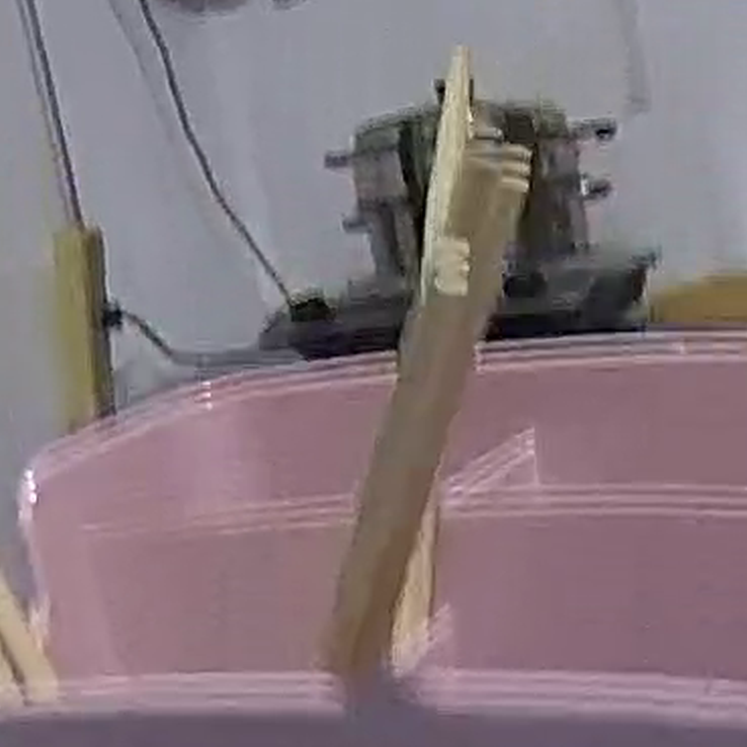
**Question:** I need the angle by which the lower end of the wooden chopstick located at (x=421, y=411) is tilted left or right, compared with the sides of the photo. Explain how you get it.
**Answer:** Ends: lower (x=344, y=678); upper (x=506, y=152)
Result: 17 degrees left

